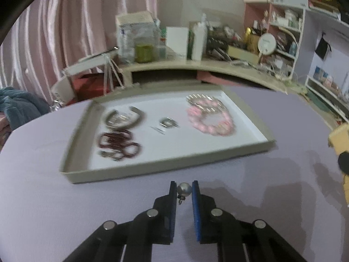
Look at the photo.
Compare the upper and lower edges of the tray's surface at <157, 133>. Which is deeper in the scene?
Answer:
upper
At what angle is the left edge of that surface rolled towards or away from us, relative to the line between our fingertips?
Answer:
towards by 3°
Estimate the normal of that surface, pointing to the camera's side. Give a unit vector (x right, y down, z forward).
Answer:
[0.01, -0.76, -0.66]
